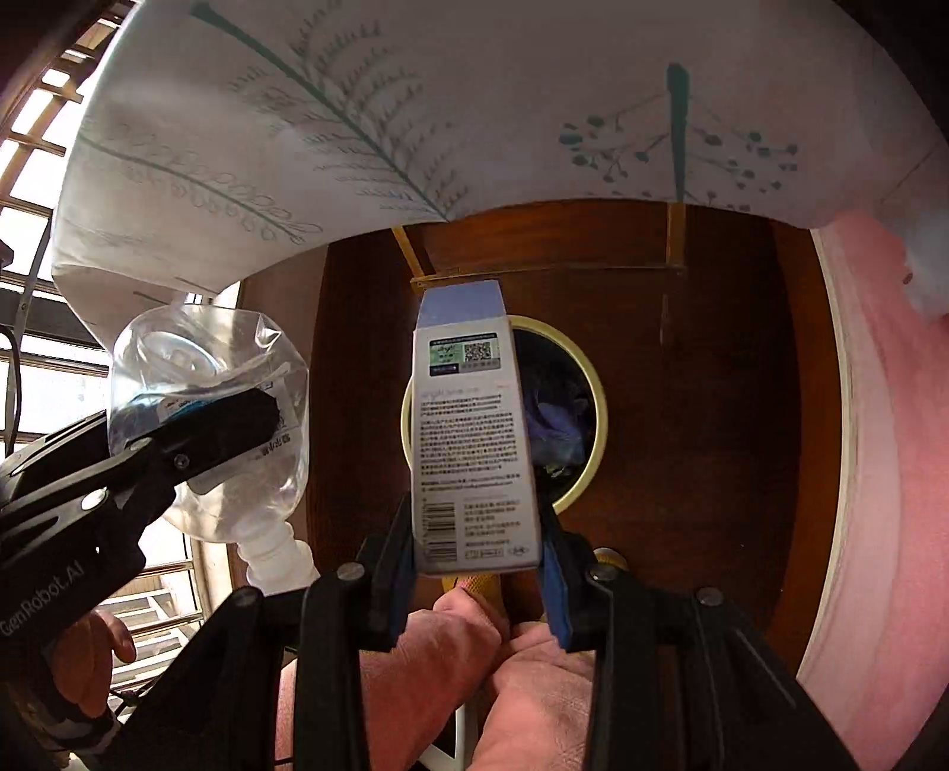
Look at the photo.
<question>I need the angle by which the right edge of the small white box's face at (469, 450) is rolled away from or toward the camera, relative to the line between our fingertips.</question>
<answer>8° toward.</answer>
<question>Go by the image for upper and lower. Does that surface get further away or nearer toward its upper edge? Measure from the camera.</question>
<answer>Further away.</answer>
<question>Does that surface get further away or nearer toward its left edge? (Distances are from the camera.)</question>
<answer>Further away.</answer>
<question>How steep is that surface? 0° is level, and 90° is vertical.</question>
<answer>24°.</answer>
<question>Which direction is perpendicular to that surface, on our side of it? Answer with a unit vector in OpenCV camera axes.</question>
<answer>x=-0.14, y=-0.48, z=-0.87</answer>
